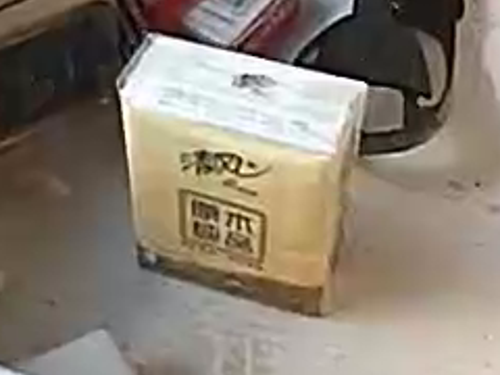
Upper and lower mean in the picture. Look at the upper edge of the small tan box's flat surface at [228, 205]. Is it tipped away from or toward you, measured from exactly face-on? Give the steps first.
Normal (right, down, forward): [-0.32, 0.75, -0.58]
Result: toward

